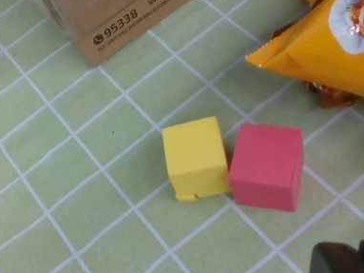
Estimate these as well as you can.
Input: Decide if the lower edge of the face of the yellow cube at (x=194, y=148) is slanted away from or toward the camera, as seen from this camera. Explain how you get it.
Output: Normal (right, down, forward): x=-0.22, y=-0.49, z=-0.85
Result: Toward.
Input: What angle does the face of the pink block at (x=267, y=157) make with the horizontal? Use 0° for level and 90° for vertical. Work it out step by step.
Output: Normal (right, down, forward): x=-0.25, y=-0.50, z=-0.83
Up: x=-0.22, y=-0.51, z=-0.83
Result: 2 deg.
